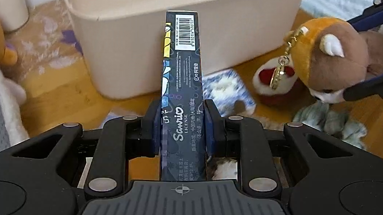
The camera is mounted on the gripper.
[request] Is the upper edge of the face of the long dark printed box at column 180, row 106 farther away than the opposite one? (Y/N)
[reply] Y
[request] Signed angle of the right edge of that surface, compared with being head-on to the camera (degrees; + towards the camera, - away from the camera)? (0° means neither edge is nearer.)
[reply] -4
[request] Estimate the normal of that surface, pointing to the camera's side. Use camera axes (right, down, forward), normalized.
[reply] [0.09, -0.54, -0.84]
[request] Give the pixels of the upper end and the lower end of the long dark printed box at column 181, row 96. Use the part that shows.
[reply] column 182, row 11 and column 181, row 181
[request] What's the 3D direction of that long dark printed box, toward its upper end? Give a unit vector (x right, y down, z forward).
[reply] [-0.02, -0.84, 0.54]
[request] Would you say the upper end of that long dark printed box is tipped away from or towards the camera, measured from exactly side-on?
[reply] Away from the camera.
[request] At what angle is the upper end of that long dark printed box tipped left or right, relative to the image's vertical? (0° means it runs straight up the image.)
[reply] 0°.
